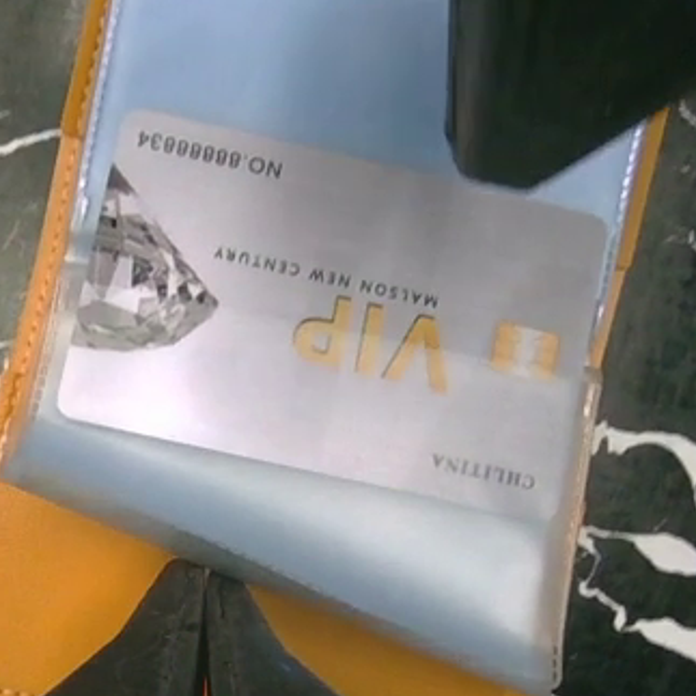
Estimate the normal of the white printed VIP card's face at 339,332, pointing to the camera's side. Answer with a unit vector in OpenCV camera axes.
x=0.16, y=-0.19, z=-0.97
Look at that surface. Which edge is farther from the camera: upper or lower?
The upper edge
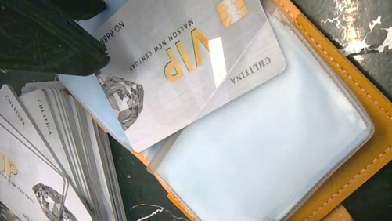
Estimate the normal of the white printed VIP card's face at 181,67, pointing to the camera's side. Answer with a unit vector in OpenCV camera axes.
x=-0.56, y=0.11, z=-0.82
